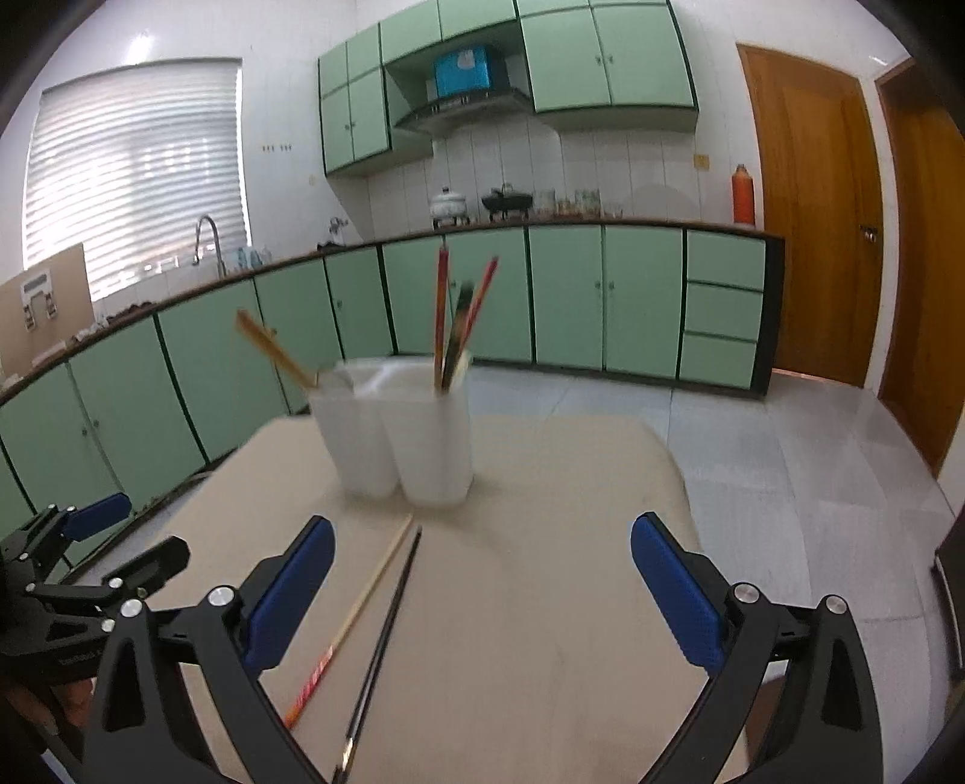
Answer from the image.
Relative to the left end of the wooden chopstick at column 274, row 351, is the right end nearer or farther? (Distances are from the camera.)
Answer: Farther
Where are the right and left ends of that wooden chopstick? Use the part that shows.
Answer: column 314, row 389 and column 236, row 312
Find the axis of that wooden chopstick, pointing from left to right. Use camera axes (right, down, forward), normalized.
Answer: x=0.47, y=0.63, z=0.62
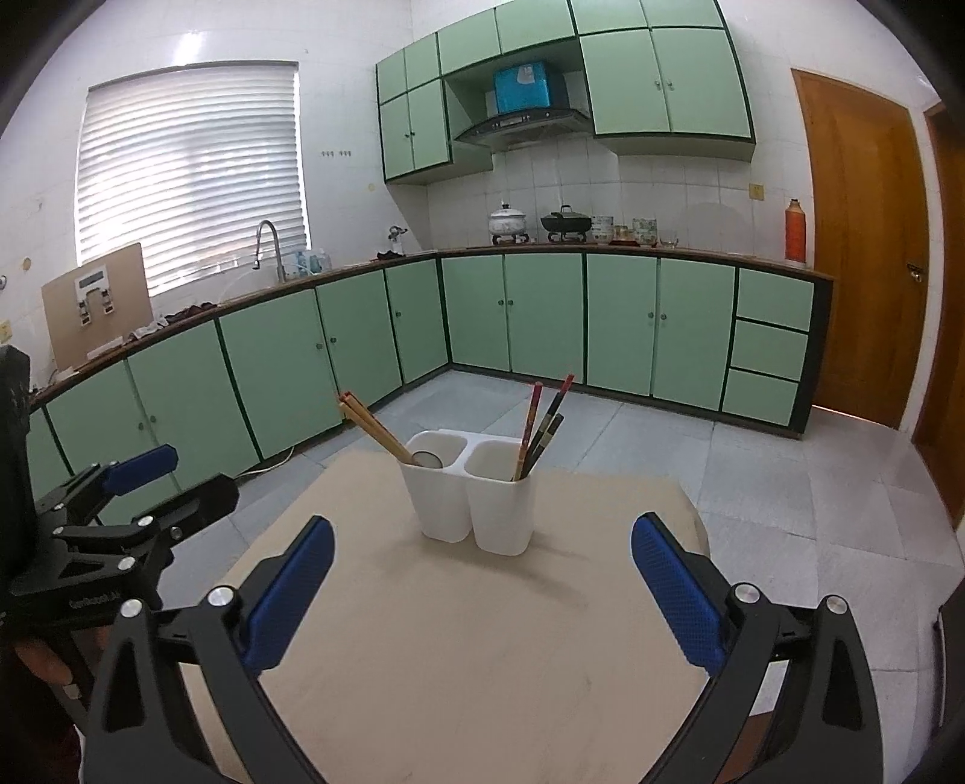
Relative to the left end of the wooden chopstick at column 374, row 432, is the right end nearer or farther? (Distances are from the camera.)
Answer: Farther
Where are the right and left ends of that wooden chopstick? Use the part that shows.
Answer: column 411, row 462 and column 338, row 402
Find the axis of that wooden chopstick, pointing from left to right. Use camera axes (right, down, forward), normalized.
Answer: x=0.56, y=0.64, z=0.53
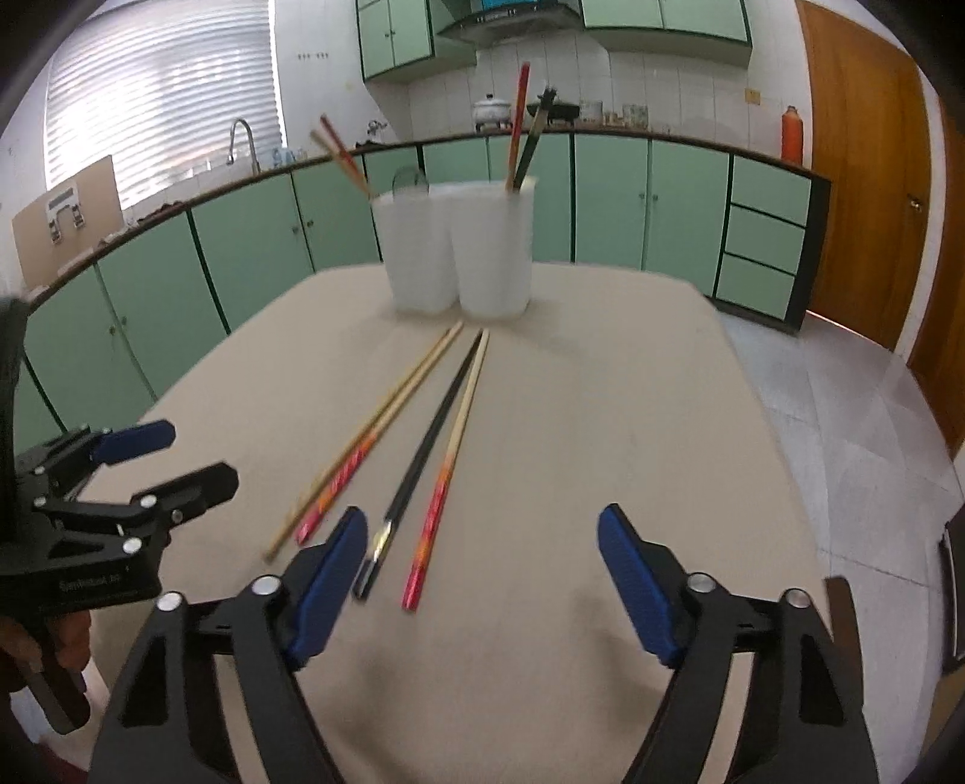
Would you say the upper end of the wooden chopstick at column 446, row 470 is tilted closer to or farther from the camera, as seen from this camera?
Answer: Farther from the camera
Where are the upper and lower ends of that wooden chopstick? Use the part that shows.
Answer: column 488, row 329 and column 407, row 610
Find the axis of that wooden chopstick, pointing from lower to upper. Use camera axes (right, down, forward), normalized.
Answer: x=0.15, y=-0.59, z=0.80
